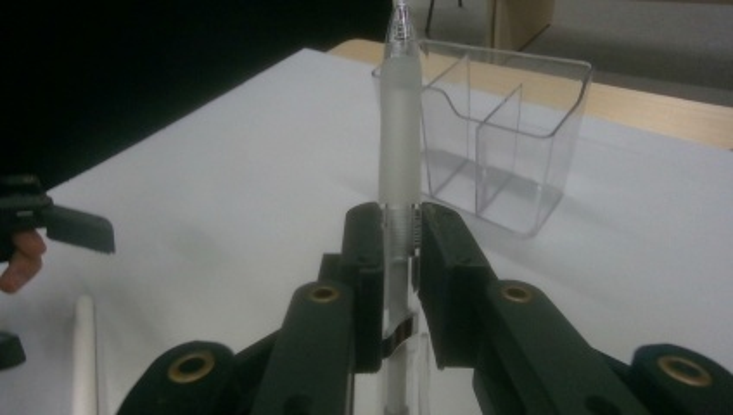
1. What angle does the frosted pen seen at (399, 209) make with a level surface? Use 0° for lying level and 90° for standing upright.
44°
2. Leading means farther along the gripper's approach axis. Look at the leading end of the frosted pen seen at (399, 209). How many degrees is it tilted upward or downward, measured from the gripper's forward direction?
73° up
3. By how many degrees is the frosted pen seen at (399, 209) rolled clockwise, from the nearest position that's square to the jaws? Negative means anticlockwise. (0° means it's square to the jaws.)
1
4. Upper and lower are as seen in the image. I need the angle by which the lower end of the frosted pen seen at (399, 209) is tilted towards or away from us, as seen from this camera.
0°
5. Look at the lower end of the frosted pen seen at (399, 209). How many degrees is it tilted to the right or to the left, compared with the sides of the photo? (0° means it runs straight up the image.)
2° left
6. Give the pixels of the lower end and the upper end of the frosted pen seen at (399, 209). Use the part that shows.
(393, 414) and (405, 4)
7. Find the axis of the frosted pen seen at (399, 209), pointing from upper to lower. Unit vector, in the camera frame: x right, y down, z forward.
(-0.03, 1.00, 0.00)
